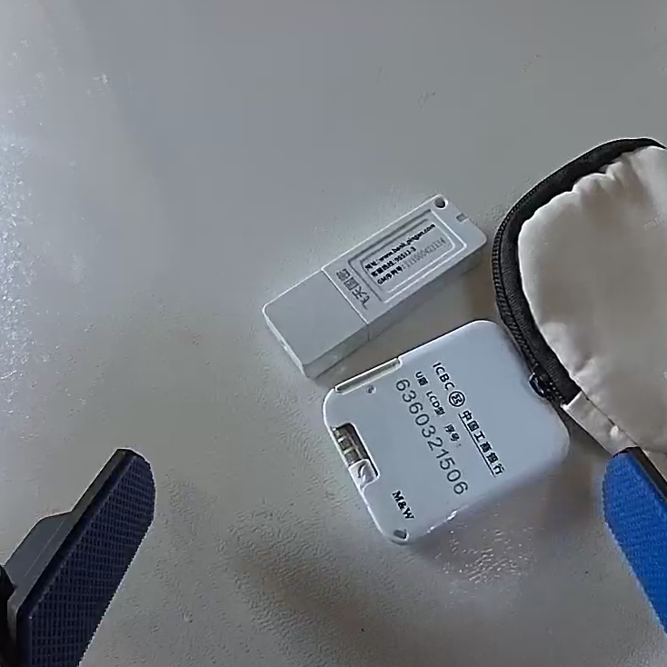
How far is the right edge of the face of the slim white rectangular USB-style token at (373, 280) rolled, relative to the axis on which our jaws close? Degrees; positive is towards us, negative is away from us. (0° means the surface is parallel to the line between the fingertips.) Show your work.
Normal (right, down, forward): [-0.08, -0.39, -0.92]
Line between the fingertips: [1.00, 0.01, -0.07]
Result: 1
